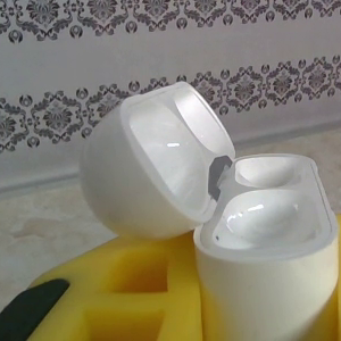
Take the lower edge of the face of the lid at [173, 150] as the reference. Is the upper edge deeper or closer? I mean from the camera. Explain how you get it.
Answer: Normal (right, down, forward): x=0.77, y=-0.45, z=-0.45
Result: deeper
